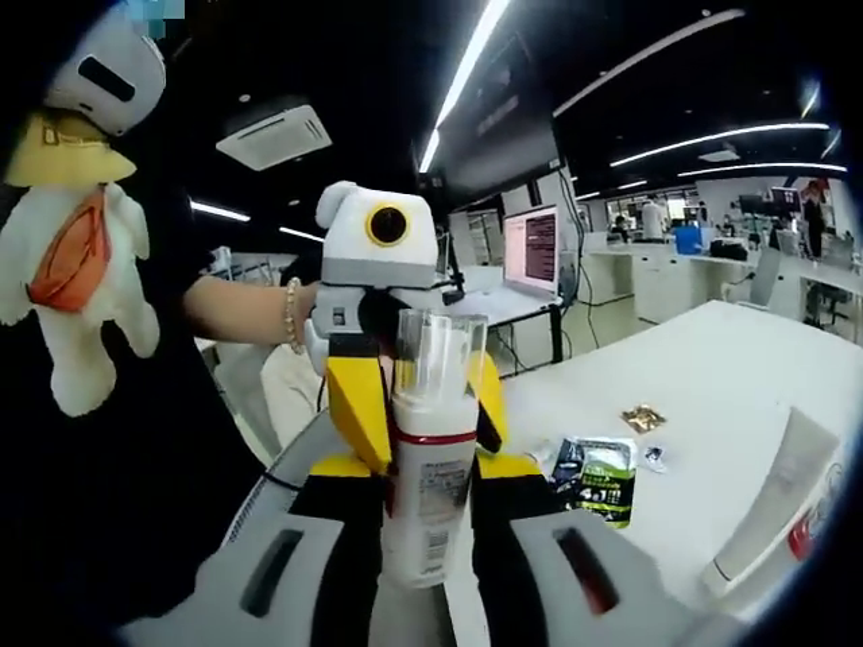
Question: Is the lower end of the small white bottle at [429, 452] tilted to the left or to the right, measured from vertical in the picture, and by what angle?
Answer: 5° to the left

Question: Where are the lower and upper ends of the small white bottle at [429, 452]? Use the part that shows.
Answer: [417, 588] and [440, 312]

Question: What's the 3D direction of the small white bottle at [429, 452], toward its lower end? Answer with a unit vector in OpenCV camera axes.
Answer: (-0.07, 1.00, -0.06)

